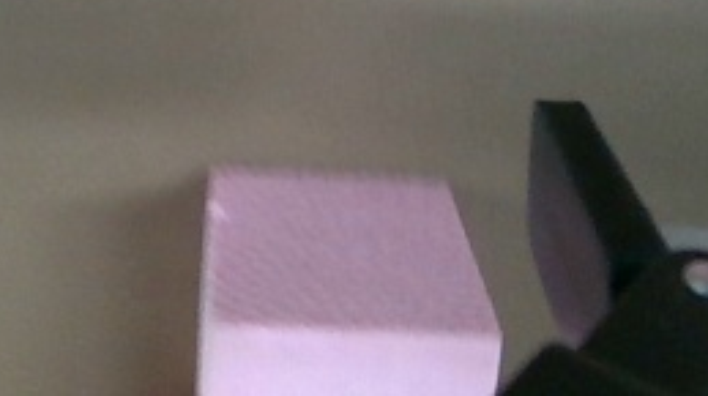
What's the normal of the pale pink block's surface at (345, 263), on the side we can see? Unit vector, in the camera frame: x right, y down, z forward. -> x=0.10, y=-0.88, z=-0.47
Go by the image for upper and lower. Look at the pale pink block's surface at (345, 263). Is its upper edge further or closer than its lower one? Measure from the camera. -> further
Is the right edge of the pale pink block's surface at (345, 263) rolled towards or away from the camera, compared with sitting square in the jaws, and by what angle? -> away from the camera by 6°
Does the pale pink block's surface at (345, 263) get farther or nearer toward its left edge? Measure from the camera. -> nearer
